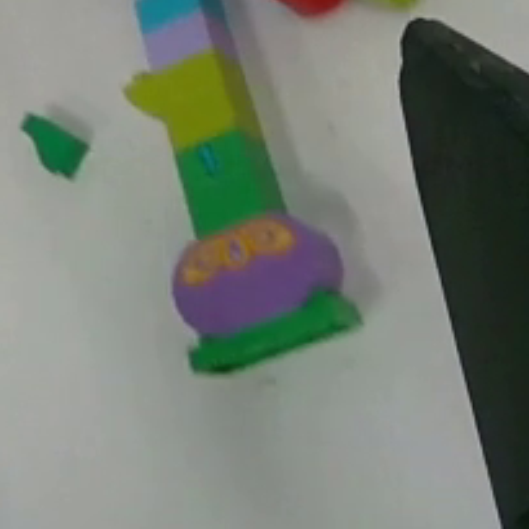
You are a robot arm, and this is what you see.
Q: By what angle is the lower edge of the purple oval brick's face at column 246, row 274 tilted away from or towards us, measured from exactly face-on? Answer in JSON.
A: {"direction": "towards", "degrees": 5}
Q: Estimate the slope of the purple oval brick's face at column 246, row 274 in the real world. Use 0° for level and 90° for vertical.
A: 2°.
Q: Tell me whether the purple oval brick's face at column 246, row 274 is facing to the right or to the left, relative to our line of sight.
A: Left.
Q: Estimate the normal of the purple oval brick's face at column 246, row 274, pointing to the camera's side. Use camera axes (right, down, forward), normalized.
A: x=-0.34, y=-0.10, z=-0.93
